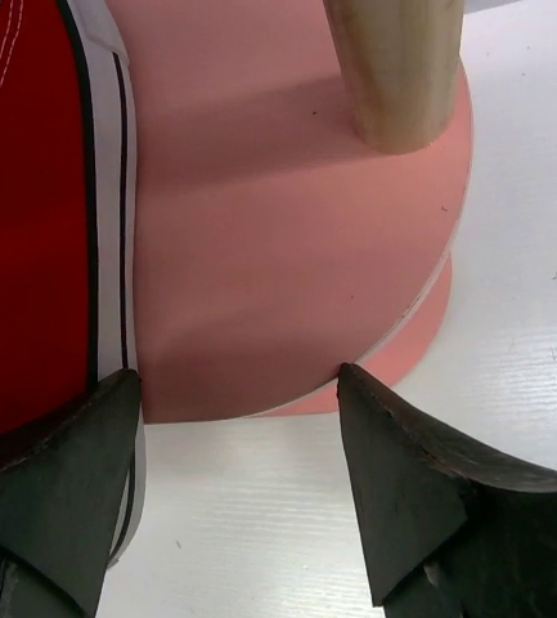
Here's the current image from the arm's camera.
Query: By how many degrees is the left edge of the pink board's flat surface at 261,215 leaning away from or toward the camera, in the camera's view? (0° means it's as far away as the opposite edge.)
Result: 12 deg away from the camera
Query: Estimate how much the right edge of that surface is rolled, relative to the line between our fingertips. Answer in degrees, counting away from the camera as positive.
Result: -12
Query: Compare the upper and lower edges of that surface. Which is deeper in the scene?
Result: the upper edge
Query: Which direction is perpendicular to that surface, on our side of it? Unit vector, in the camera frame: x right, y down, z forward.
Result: (-0.17, -0.13, -0.98)
